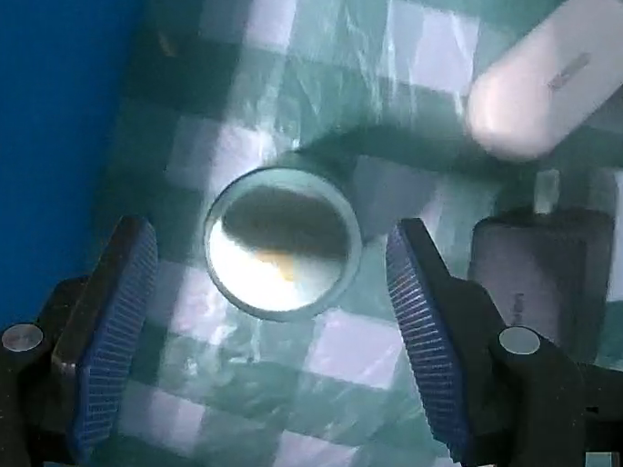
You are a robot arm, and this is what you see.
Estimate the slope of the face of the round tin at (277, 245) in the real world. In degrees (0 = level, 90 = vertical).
3°.
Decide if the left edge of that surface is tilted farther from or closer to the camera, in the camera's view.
Farther from the camera.
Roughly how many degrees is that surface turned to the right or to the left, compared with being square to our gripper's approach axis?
11° to the left.
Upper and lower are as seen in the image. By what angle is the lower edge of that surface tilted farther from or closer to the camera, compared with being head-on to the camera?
12° farther from the camera.
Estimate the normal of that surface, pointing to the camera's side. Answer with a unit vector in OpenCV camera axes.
[-0.10, 0.18, -0.98]
